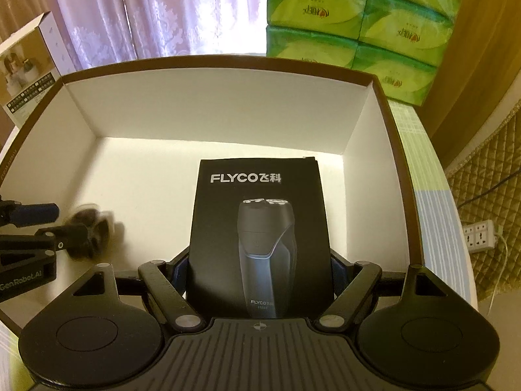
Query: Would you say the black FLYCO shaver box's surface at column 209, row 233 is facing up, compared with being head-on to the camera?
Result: yes
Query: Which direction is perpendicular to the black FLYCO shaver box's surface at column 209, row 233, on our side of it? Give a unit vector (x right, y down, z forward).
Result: x=-0.02, y=-0.45, z=-0.89
